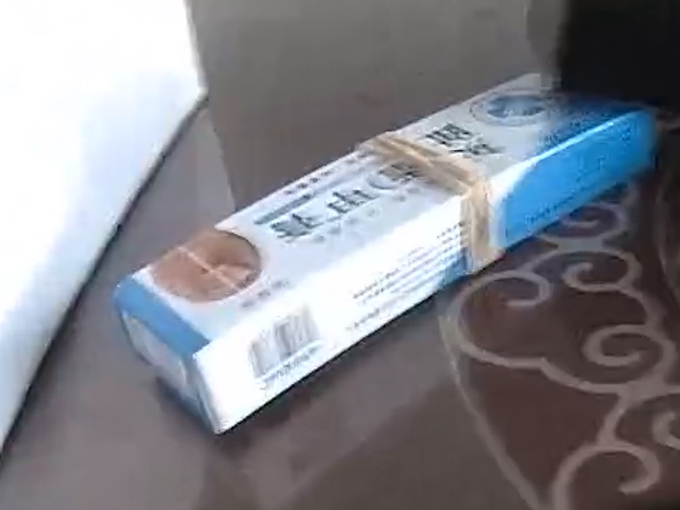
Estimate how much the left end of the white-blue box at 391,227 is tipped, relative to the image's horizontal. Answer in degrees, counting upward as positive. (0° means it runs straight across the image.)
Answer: -30
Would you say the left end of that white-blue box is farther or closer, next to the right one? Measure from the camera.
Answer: Closer
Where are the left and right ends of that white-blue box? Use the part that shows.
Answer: 152,378 and 644,98
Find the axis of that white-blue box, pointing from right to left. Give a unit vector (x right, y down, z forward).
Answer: (-0.79, 0.45, -0.42)
